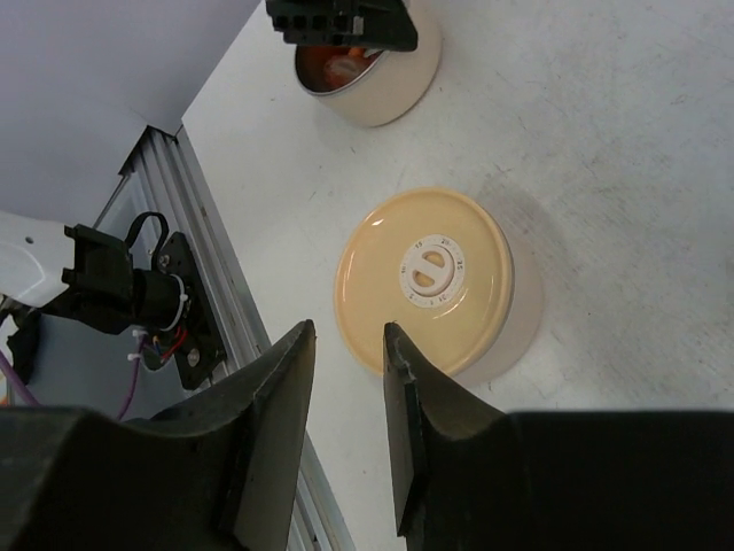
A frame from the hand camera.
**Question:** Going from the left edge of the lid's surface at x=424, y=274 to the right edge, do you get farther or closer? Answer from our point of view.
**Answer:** Closer

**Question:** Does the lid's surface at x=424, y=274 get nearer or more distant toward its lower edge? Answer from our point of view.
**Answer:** Nearer

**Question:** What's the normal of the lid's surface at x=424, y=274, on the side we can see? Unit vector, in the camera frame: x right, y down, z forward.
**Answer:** x=-0.58, y=-0.24, z=-0.78

